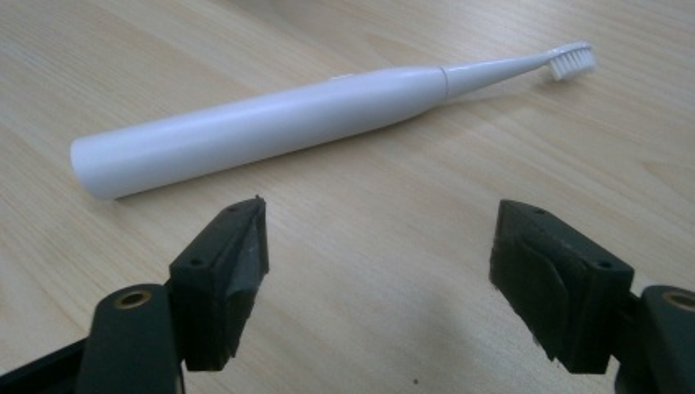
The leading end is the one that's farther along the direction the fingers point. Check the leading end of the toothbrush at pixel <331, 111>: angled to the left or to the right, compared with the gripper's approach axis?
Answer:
right
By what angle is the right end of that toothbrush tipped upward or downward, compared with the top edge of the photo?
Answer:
up by 14 degrees
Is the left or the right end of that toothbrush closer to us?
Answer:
left
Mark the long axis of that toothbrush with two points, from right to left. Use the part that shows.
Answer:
<593, 47> and <76, 175>
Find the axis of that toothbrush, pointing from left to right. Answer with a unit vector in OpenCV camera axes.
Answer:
[0.93, -0.28, 0.21]
